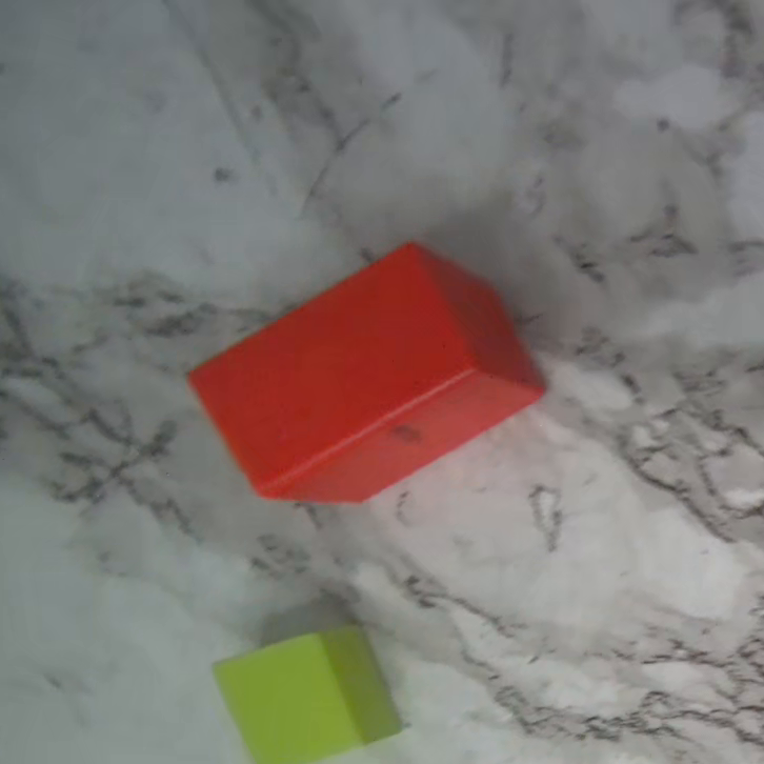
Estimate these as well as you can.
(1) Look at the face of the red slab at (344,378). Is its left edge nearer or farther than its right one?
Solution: Farther
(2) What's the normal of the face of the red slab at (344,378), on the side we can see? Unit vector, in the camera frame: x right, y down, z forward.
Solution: (-0.58, -0.11, -0.80)
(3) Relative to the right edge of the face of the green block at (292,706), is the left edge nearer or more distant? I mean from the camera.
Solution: More distant
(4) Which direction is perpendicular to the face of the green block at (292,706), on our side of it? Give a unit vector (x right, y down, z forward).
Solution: (-0.59, -0.13, -0.80)
